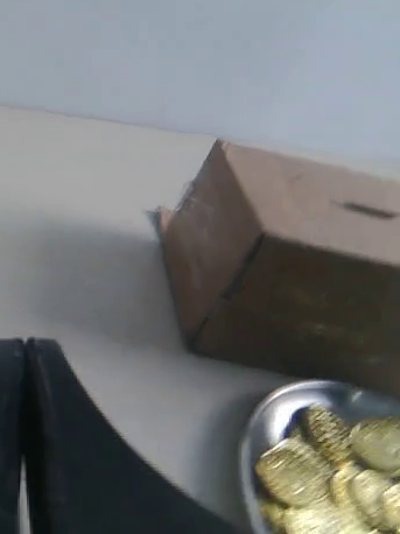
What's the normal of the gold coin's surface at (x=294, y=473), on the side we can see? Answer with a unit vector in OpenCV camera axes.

x=0.53, y=-0.69, z=-0.50

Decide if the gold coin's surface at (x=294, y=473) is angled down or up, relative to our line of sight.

Up

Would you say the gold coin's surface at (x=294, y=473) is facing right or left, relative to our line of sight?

Right

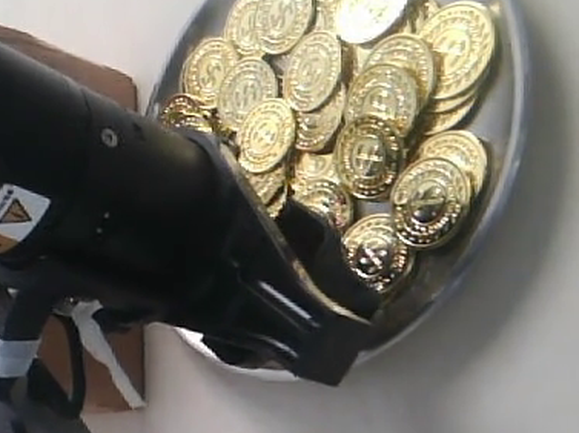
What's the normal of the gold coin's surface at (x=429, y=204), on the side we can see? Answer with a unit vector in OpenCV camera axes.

x=-0.70, y=-0.16, z=-0.69

